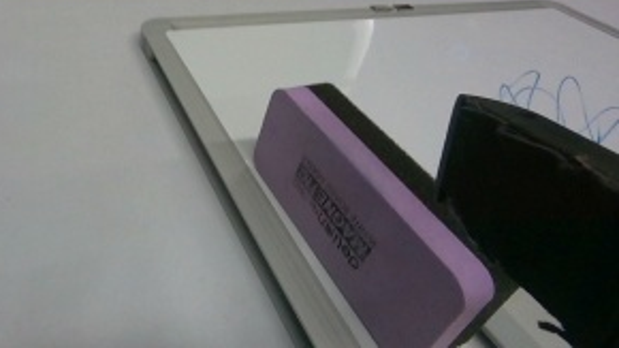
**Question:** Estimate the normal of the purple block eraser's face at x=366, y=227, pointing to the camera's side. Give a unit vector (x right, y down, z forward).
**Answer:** [-0.78, 0.18, -0.60]

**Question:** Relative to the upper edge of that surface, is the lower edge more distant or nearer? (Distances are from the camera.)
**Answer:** more distant

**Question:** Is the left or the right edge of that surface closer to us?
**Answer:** the right edge

